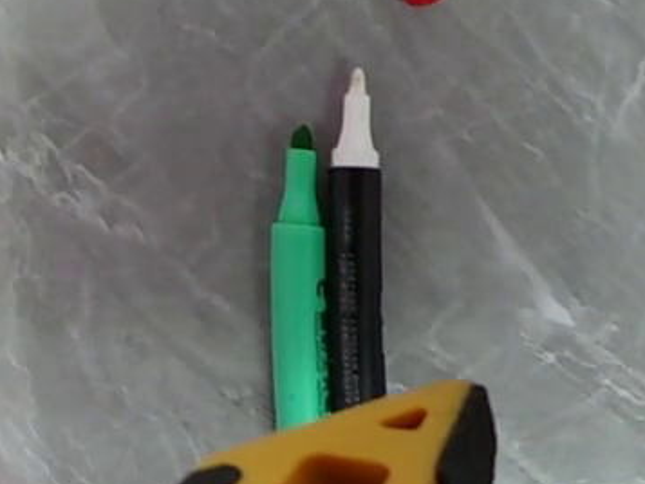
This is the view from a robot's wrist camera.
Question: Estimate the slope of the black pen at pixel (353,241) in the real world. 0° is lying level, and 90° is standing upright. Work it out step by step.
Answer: Ends: upper (360,69); lower (358,410)
Axis, lower to upper (right, down, forward): (0.04, -1.00, 0.03)
Up: (0.03, 0.01, -1.00)
Result: 3 degrees.

